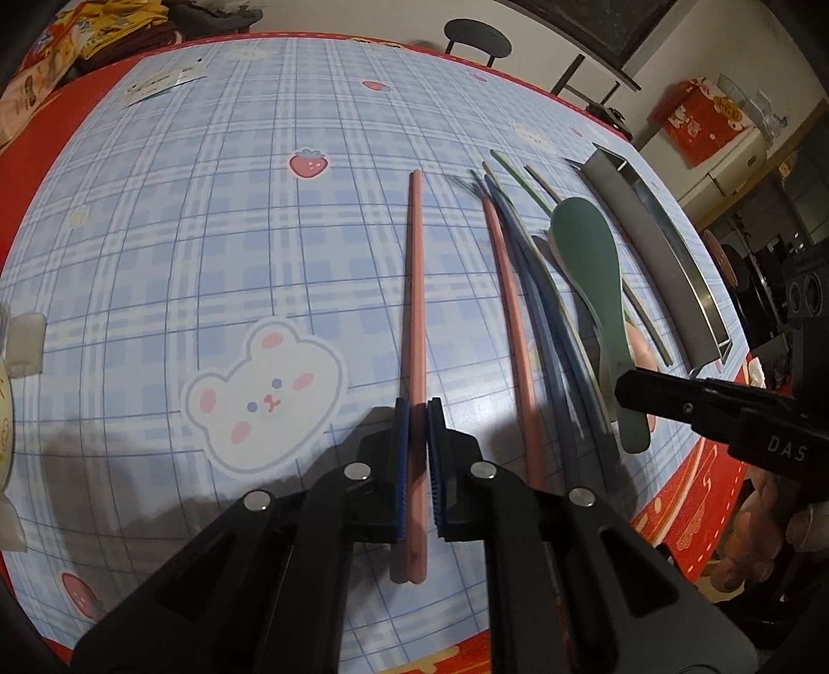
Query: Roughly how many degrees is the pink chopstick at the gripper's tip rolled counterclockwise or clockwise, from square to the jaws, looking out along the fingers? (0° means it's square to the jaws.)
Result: 0 degrees
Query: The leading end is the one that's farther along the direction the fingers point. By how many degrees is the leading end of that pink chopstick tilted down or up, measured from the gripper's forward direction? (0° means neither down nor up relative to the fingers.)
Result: up by 48 degrees
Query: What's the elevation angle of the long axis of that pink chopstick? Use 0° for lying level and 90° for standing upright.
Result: 1 degree
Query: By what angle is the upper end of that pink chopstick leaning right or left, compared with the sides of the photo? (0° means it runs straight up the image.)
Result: 0 degrees
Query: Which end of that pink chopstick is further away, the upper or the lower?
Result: the upper end
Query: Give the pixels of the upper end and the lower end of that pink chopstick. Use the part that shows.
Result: <416, 169> and <417, 583>
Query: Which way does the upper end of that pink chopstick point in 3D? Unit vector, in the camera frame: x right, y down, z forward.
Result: (0.00, -0.90, 0.43)
